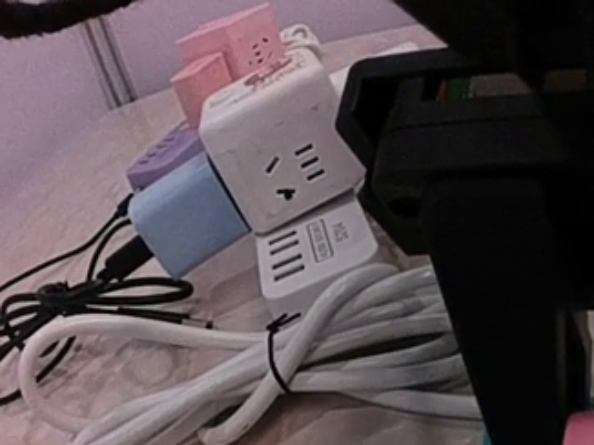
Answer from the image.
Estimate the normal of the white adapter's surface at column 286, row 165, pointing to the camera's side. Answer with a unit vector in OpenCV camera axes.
(0.11, 0.43, -0.90)
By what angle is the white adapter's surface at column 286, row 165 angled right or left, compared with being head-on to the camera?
Right by 5 deg
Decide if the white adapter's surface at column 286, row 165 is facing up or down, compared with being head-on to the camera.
Down
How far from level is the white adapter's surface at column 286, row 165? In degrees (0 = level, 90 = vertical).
90 deg
